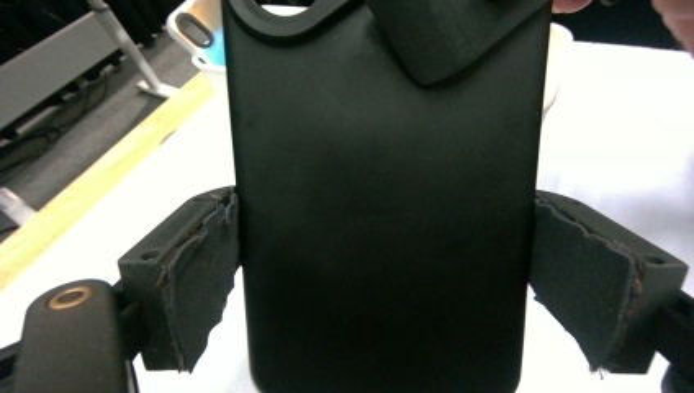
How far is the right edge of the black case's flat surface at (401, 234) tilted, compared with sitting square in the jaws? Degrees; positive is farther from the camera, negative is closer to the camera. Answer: -2
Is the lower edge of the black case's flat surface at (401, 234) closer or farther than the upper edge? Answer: farther
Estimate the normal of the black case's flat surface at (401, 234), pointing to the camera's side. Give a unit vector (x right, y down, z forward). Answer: [-0.04, 0.10, -0.99]
